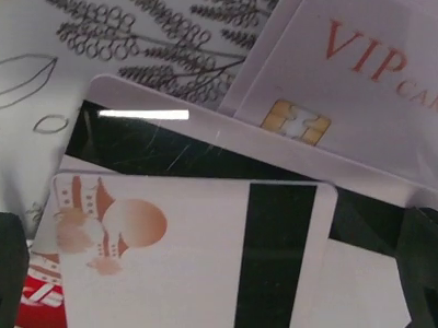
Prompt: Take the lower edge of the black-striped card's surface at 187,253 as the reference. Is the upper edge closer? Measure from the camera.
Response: yes

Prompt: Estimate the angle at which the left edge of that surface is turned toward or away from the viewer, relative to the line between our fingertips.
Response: 1 degree toward

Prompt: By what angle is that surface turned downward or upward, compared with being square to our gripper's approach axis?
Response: 0 degrees

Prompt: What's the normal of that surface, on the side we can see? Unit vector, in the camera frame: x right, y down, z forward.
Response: (0.01, 0.60, -0.80)

